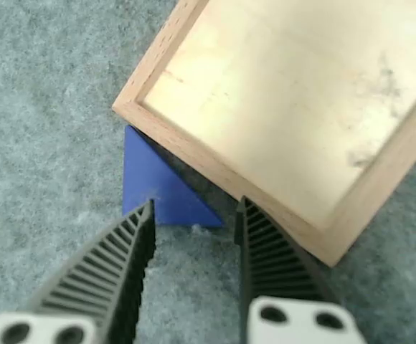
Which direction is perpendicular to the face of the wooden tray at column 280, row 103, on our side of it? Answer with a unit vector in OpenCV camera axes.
x=-0.17, y=-0.04, z=-0.98
